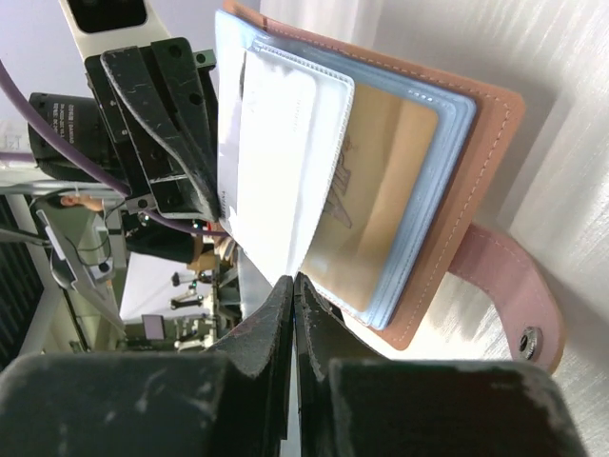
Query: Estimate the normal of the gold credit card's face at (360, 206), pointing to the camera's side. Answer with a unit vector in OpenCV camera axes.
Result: (-0.66, 0.21, -0.72)
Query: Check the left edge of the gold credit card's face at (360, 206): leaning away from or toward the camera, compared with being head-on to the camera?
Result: Away.
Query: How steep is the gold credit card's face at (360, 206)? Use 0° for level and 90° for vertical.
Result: 34 deg.
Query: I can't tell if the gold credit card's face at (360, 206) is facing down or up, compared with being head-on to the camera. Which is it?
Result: Down.
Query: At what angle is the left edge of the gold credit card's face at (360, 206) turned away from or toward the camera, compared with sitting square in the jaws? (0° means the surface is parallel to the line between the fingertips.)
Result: Away by 42 deg.
